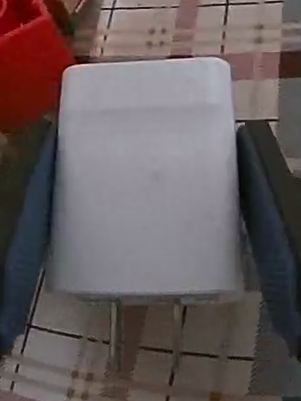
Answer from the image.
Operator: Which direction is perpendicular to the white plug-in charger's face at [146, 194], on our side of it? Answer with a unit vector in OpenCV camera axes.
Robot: x=-0.12, y=-0.24, z=-0.96
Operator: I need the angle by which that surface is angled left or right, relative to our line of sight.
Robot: left by 7°
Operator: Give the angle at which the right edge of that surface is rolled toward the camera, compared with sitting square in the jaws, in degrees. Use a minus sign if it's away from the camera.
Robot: 8
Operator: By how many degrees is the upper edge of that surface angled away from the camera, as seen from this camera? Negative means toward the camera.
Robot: 14
